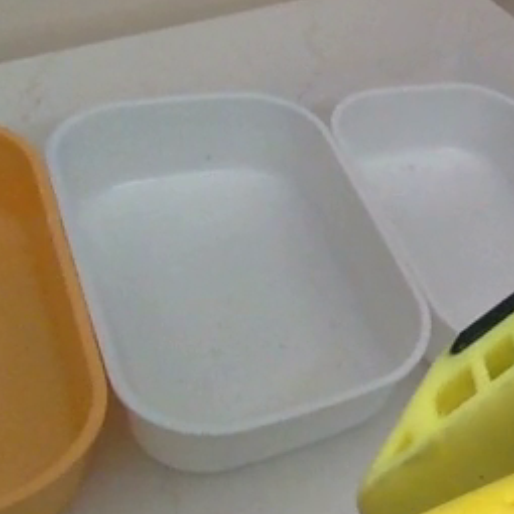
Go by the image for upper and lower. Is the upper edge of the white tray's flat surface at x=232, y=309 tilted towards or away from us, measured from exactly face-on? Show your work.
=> Normal (right, down, forward): (0.09, -0.65, -0.76)
Result: away
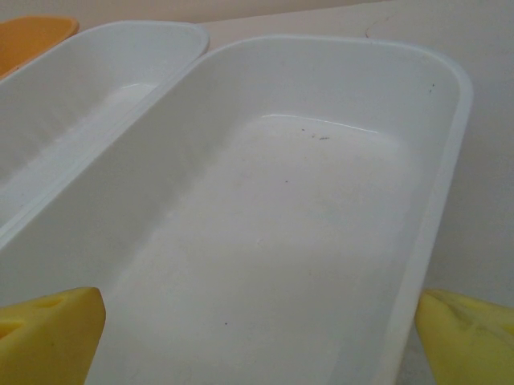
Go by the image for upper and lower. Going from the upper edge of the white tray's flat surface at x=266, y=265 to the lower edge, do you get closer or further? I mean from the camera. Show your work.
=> Normal (right, down, forward): (-0.19, -0.61, -0.77)
Result: closer
